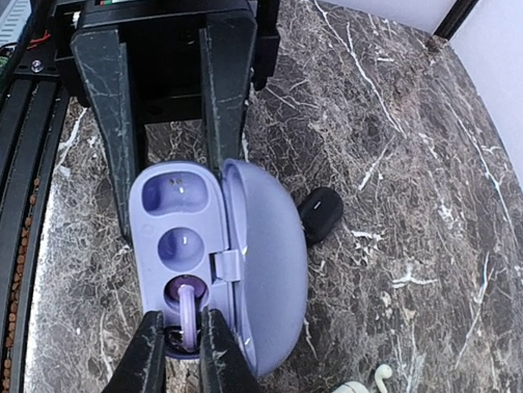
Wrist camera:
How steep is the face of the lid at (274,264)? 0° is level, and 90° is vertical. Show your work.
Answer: Normal (right, down, forward): [0.14, -0.10, -0.99]
Up: [0.34, -0.41, -0.85]
Result: 23 degrees
